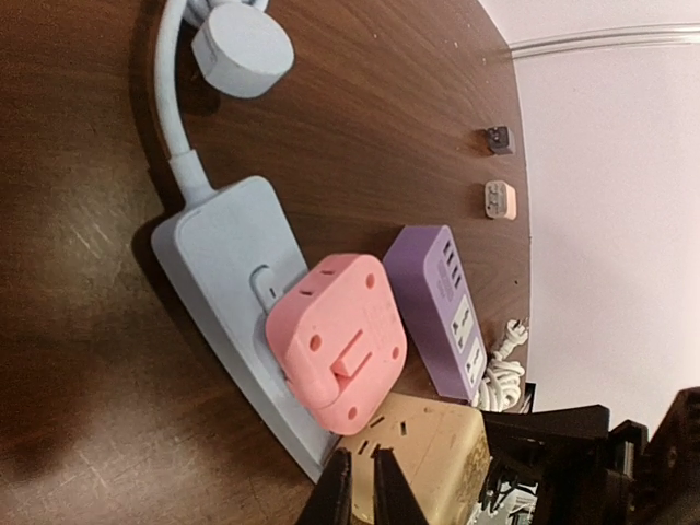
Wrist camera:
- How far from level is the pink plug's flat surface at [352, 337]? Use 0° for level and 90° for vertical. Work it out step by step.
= Normal (right, down, forward): x=0.77, y=0.03, z=-0.64
Up: x=0.78, y=0.00, z=-0.63
Result: 2 deg
